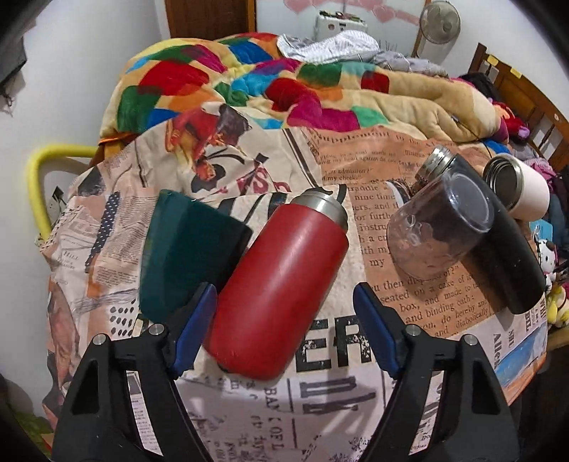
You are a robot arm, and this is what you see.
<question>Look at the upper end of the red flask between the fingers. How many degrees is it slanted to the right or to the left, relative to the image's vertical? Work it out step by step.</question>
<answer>Ends: upper (328, 195); lower (235, 375)
Result: 27° right</answer>
